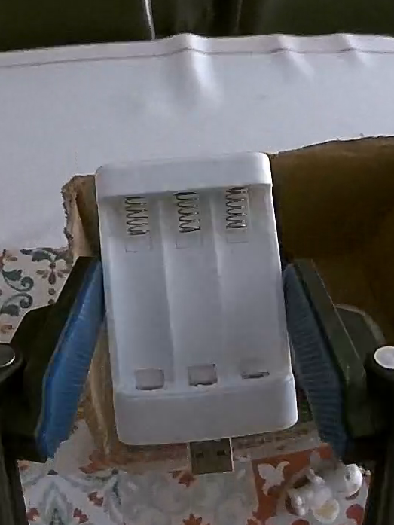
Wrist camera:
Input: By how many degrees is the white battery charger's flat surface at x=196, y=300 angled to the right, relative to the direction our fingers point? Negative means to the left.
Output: 3
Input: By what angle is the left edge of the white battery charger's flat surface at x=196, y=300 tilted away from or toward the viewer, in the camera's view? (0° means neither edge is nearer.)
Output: 4 deg toward the viewer.
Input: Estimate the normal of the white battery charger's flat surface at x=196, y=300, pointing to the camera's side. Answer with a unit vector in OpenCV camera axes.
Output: [0.07, -0.10, -0.99]
